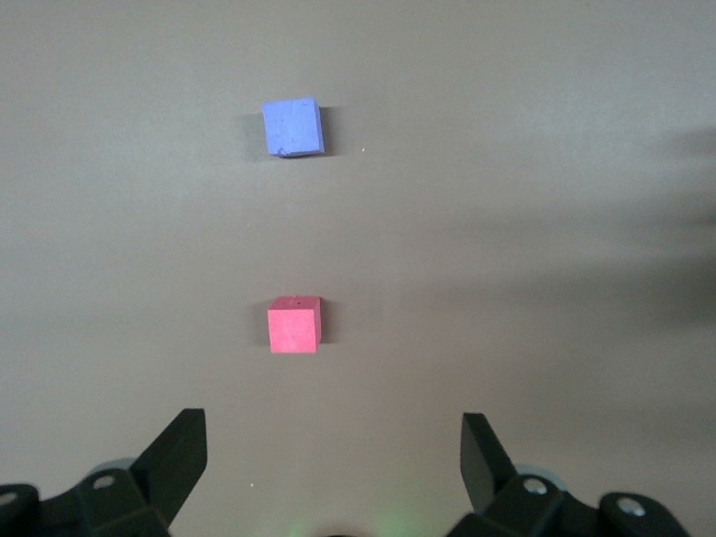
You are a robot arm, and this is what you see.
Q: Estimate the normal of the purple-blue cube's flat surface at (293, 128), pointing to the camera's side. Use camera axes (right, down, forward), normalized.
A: x=0.00, y=0.24, z=-0.97
